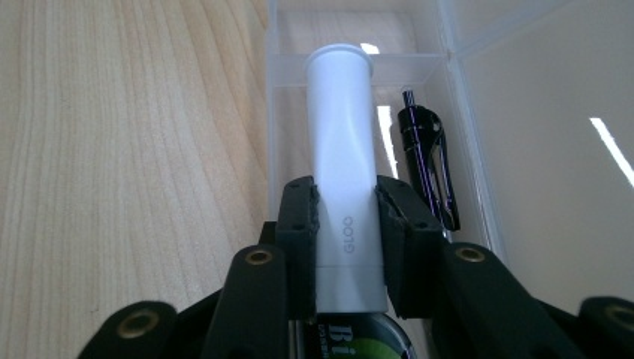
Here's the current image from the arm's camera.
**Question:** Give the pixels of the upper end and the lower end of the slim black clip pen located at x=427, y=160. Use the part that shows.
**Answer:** x=407, y=89 and x=447, y=231

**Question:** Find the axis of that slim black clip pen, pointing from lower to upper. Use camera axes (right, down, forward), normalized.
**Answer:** (-0.17, -0.95, 0.27)

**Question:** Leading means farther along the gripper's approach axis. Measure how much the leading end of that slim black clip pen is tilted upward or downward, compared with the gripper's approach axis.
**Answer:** 56° up

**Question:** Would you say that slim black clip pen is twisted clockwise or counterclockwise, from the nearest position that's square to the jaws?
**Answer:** CCW

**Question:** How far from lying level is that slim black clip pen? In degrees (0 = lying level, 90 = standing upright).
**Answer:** 1°

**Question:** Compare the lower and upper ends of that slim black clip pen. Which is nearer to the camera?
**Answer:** lower

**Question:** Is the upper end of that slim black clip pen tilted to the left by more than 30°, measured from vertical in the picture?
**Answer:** no

